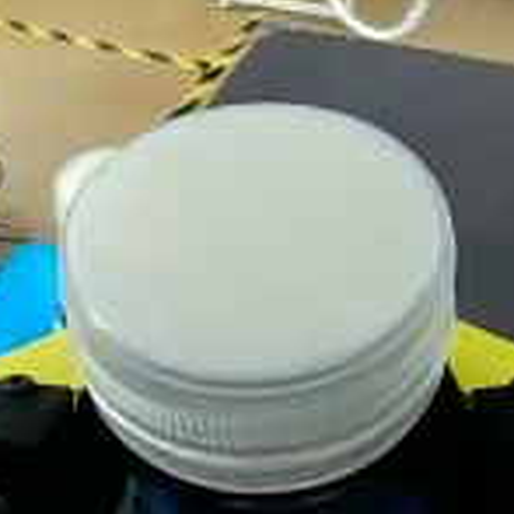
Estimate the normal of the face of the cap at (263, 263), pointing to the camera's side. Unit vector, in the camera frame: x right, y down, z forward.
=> (-0.08, -0.52, -0.85)
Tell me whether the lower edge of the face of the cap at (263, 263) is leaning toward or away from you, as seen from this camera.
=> toward
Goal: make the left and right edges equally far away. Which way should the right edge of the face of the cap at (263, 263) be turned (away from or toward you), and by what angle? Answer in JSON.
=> {"turn": "away", "degrees": 5}
